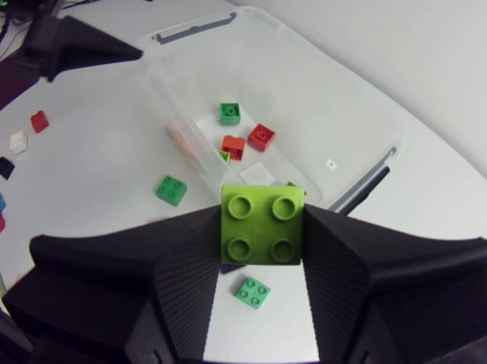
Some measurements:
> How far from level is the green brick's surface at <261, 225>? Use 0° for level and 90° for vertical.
31 deg
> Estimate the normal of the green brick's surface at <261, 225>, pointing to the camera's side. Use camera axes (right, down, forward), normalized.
x=-0.07, y=0.05, z=-1.00
